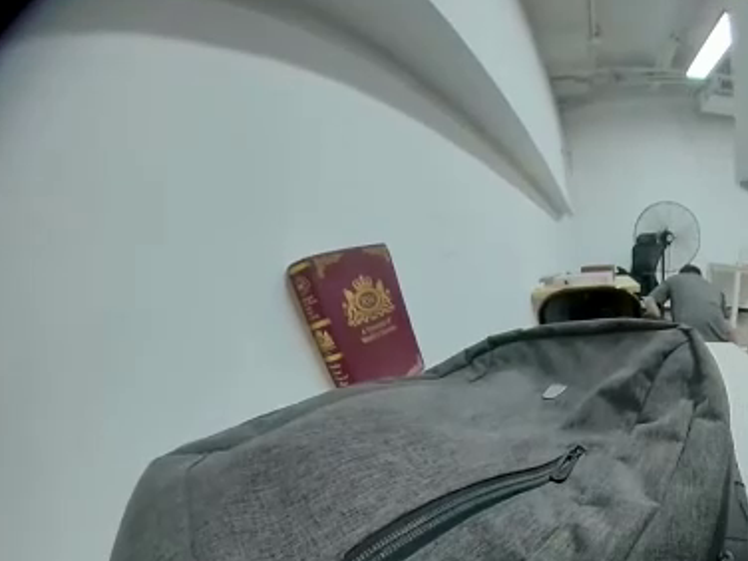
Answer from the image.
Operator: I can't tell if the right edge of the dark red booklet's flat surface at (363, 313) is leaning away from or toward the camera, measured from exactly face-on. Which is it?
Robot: Away.
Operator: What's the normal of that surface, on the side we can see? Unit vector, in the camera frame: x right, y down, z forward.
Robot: (0.64, -0.25, -0.72)
